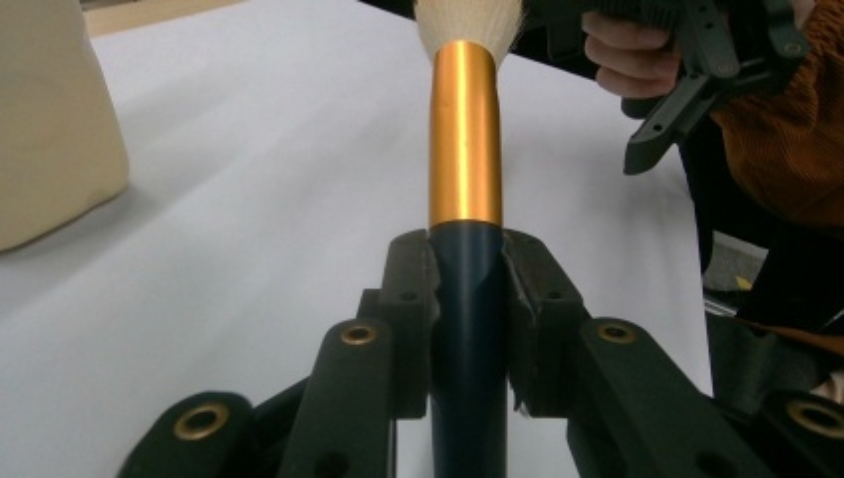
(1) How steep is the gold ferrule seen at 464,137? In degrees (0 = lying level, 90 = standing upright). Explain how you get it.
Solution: Ends: lower 464,225; upper 464,41
Axis, upper to lower (right, down, forward): (-0.02, 0.98, -0.22)
Up: (0.19, -0.71, -0.67)
Result: 34 degrees
